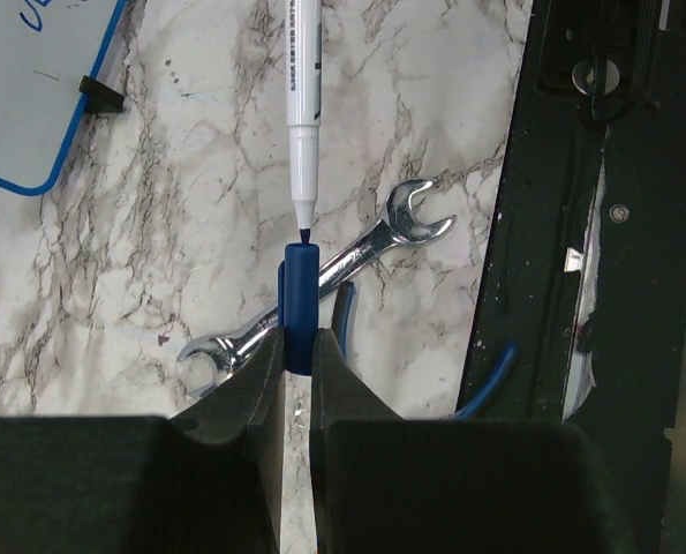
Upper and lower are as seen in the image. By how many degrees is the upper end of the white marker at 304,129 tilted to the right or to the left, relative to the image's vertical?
1 degree left
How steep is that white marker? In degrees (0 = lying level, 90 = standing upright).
27 degrees
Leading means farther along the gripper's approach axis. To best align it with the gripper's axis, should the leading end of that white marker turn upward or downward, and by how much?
turn it 57 degrees down
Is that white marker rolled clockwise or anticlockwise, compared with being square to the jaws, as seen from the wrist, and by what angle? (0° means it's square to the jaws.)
0 degrees
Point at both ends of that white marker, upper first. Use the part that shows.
301,0 and 305,241
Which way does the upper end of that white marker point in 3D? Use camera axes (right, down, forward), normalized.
[0.01, -0.96, -0.28]
